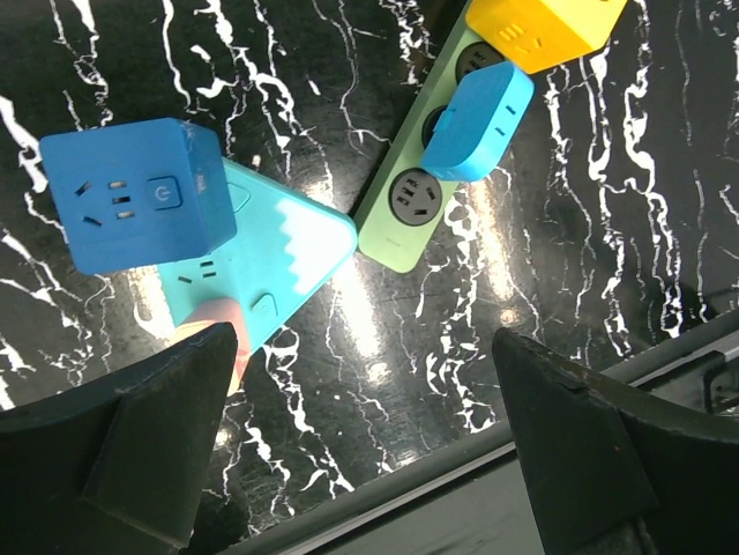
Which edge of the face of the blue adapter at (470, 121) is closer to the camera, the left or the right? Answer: right
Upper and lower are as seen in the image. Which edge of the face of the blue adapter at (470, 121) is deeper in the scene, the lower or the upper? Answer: upper
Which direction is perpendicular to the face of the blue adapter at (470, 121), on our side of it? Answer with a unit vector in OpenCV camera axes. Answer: (-0.80, -0.40, -0.45)
